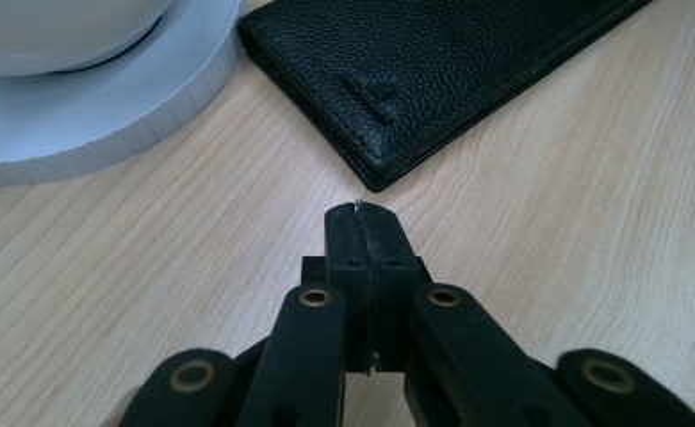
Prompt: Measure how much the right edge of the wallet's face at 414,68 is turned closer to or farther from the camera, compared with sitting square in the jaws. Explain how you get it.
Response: Normal (right, down, forward): [0.06, -0.41, -0.91]
Line between the fingertips: [1.00, 0.00, 0.08]
Result: Closer to the camera by 1°

